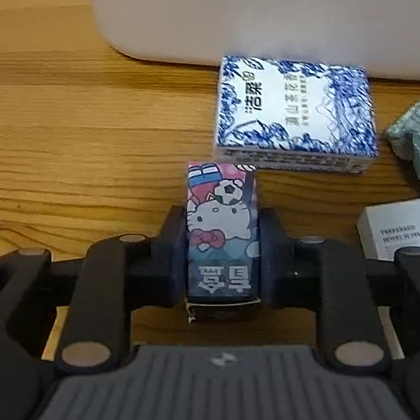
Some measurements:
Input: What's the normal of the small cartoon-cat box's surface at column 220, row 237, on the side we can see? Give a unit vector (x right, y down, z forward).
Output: [0.01, -0.51, -0.86]
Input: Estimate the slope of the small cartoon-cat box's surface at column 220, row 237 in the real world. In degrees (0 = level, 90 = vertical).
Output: 4 deg.
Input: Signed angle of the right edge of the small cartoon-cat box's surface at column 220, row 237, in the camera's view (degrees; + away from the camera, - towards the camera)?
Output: 2
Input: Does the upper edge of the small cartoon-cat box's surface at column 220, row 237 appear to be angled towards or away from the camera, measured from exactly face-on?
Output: Away.
